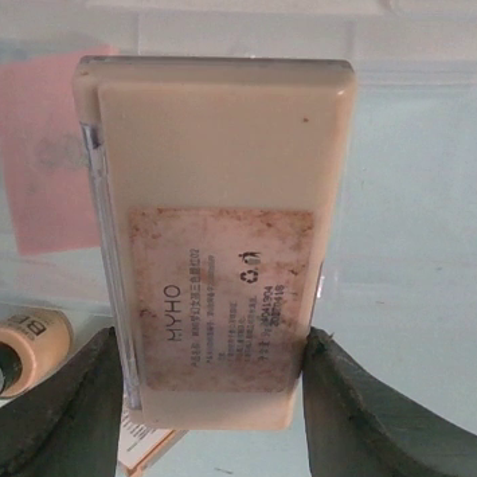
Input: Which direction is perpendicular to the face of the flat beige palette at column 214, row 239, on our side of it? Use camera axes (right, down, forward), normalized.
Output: x=0.00, y=0.65, z=-0.76
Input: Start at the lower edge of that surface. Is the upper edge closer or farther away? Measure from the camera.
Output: Closer.
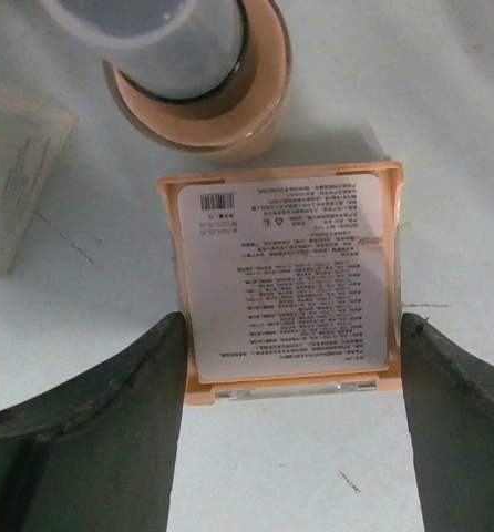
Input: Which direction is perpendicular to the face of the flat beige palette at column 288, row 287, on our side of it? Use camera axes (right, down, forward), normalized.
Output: x=-0.06, y=0.14, z=-0.99
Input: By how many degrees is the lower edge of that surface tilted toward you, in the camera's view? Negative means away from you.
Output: -11
